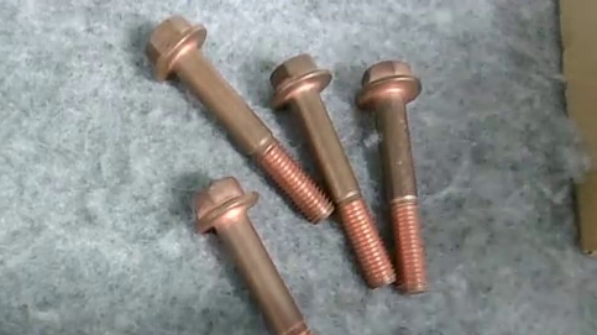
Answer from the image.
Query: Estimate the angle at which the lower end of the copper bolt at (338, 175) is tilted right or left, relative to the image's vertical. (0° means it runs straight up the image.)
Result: 23° right
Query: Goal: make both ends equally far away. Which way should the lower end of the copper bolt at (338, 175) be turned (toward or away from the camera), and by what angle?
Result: Turn it 12° away from the camera
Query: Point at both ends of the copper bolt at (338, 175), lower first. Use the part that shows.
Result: (384, 285) and (290, 59)
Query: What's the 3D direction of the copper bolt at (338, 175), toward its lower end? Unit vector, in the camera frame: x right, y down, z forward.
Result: [0.39, 0.89, -0.24]
